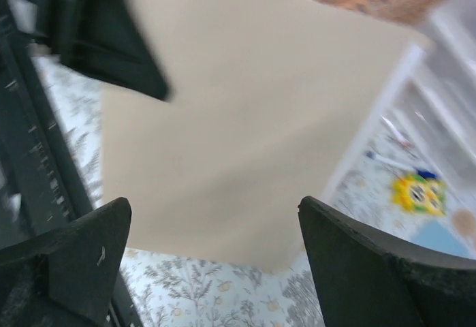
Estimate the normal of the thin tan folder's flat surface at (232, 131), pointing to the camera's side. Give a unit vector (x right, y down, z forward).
(0.04, 0.60, -0.80)

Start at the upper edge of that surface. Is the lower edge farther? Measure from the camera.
yes

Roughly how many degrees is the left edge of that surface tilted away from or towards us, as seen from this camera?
2° towards us

